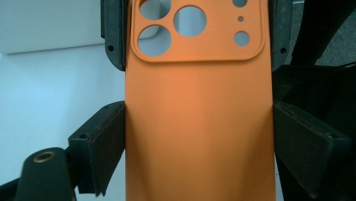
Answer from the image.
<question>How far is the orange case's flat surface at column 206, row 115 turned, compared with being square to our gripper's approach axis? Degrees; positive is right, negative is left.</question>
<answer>-1</answer>
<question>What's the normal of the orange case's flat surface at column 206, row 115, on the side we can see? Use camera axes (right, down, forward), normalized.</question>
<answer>x=-0.01, y=-0.07, z=-1.00</answer>
